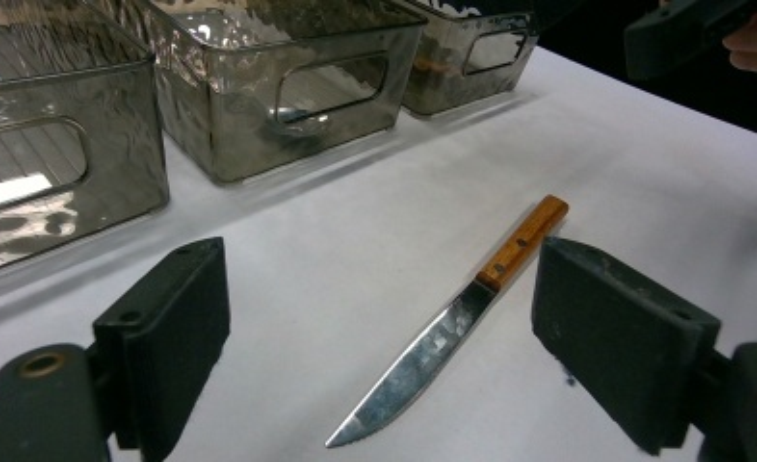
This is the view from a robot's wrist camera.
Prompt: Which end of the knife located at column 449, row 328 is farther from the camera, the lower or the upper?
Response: The upper end.

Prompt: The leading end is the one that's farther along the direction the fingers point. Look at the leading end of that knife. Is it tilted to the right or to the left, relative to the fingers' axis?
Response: To the right.

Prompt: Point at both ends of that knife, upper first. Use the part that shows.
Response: column 560, row 199 and column 336, row 457

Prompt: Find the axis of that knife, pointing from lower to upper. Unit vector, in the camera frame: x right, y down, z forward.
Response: (0.63, -0.49, 0.60)

